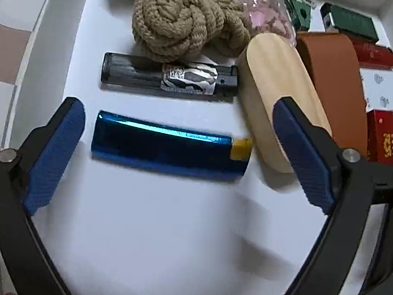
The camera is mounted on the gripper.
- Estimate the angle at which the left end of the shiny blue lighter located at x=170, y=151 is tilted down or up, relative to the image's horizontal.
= Up by 12°.
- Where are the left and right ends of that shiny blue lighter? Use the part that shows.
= x=93, y=131 and x=249, y=164
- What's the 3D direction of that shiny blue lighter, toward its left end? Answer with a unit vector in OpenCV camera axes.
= (-0.96, -0.19, -0.19)
